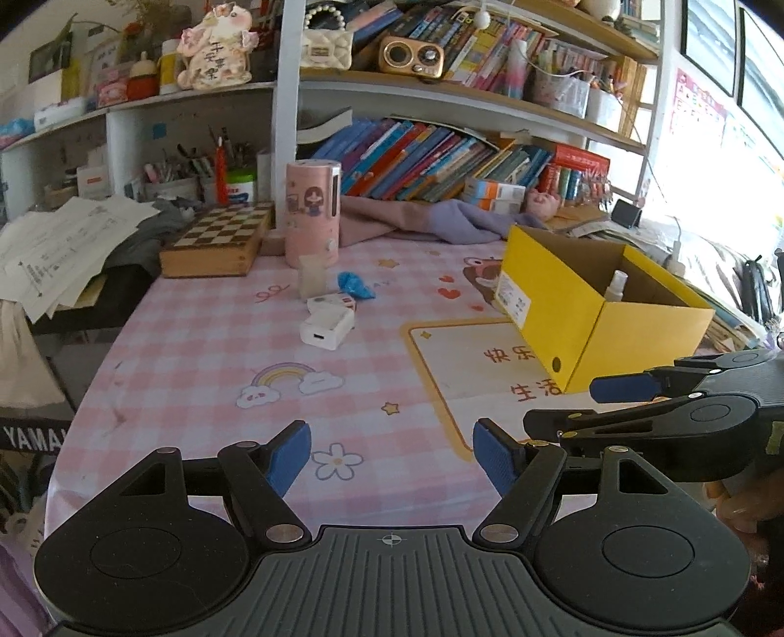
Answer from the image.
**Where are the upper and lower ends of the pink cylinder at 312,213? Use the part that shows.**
313,159 and 313,267

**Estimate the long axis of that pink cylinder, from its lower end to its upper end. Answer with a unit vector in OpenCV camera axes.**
[0.08, -0.84, -0.53]

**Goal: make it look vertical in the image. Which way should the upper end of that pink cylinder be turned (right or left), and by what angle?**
0°

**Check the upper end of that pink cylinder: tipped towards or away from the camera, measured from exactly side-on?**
towards

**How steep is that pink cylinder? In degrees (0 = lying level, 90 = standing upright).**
89°

